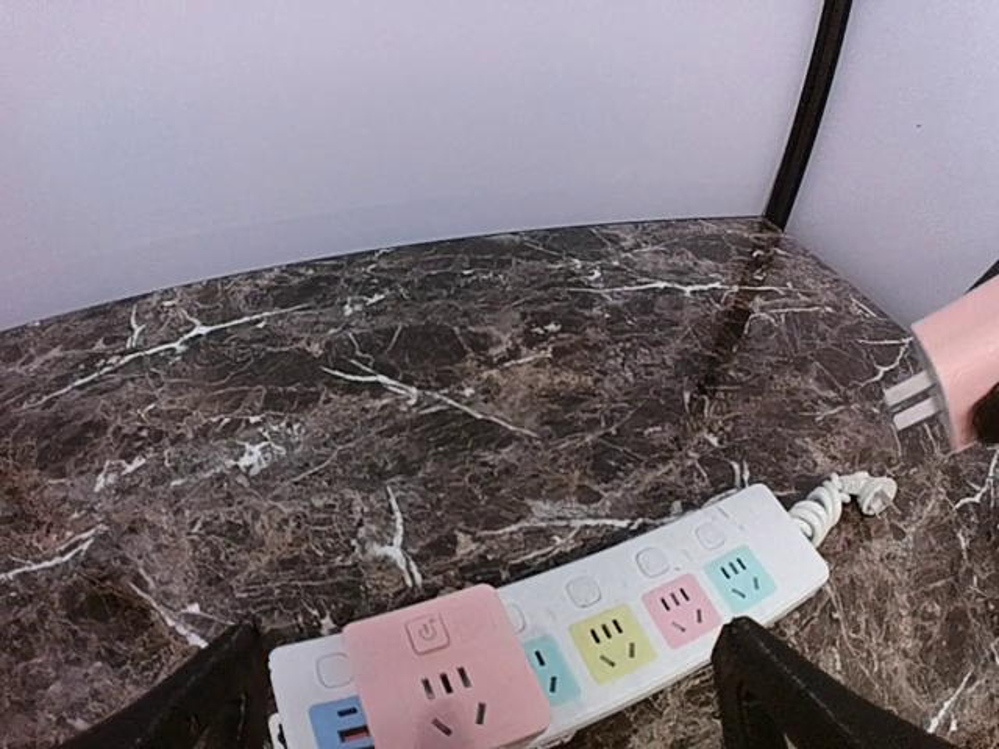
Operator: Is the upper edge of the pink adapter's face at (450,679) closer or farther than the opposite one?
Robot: Farther
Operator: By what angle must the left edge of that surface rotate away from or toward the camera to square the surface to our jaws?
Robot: Turn it 4 deg away from the camera
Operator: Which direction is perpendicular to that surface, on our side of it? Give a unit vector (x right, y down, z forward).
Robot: (0.06, -0.72, -0.69)
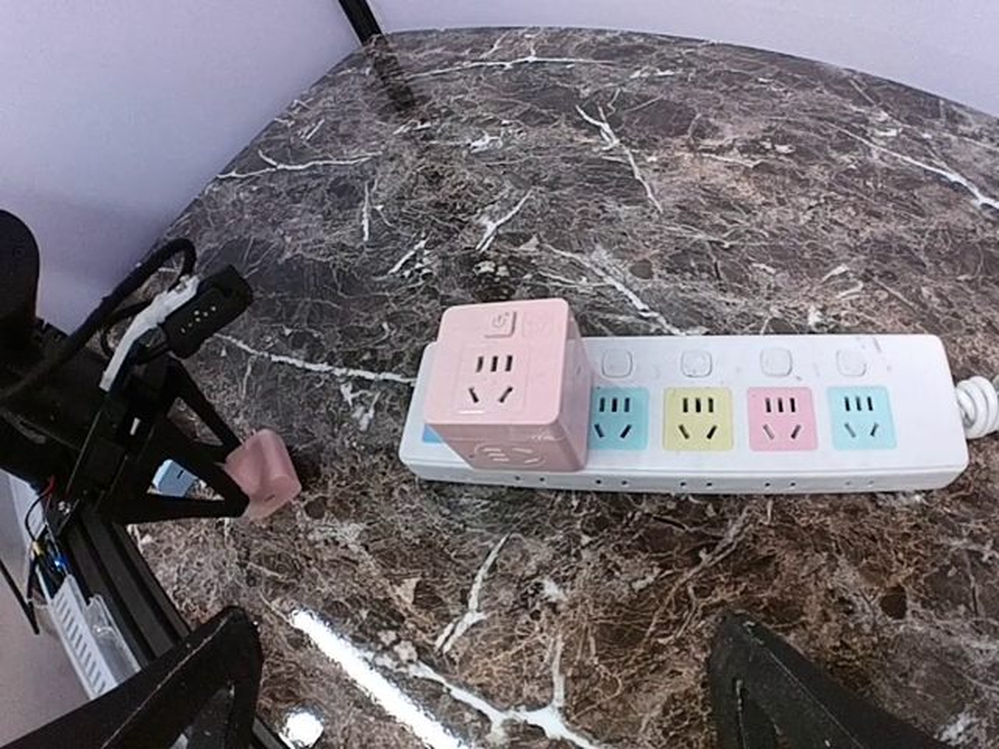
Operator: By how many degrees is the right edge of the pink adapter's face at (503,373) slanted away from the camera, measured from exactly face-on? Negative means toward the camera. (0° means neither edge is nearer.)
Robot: -19
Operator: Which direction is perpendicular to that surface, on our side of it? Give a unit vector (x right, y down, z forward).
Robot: (-0.30, -0.46, -0.83)
